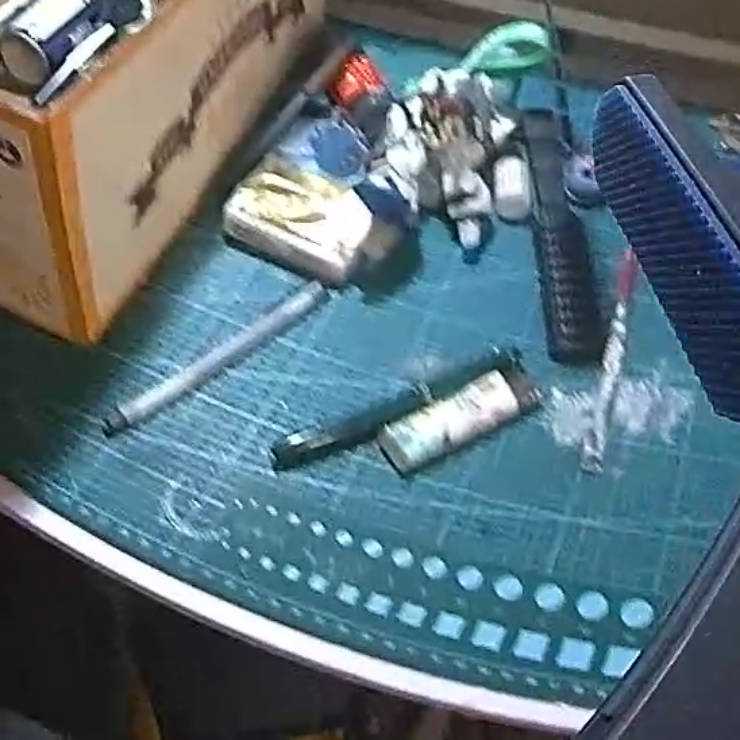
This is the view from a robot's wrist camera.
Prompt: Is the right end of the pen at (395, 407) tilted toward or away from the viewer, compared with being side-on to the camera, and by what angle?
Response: 23° away from the viewer

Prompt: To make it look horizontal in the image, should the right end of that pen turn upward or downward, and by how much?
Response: Turn it 26° downward

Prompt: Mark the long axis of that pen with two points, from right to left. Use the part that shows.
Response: (515, 344) and (271, 462)

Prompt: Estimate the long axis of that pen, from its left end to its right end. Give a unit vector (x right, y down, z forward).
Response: x=0.84, y=-0.40, z=0.37

